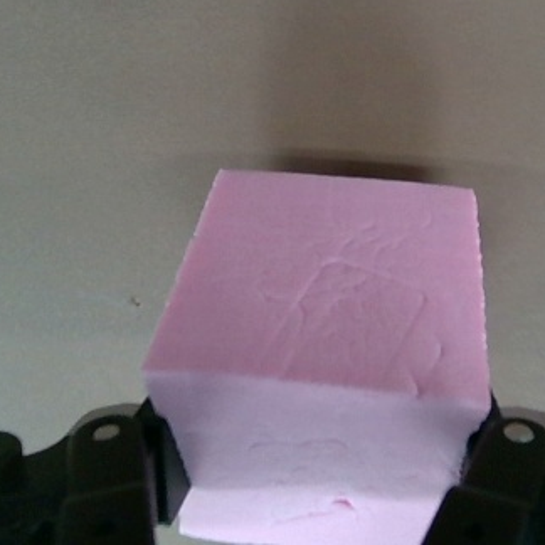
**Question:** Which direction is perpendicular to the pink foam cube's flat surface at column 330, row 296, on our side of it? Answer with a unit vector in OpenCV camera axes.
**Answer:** (-0.06, -0.60, -0.79)

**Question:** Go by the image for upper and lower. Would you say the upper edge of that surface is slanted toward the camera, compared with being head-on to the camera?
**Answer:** Nope.

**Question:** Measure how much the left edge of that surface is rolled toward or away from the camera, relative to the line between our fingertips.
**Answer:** Toward the camera by 4°.

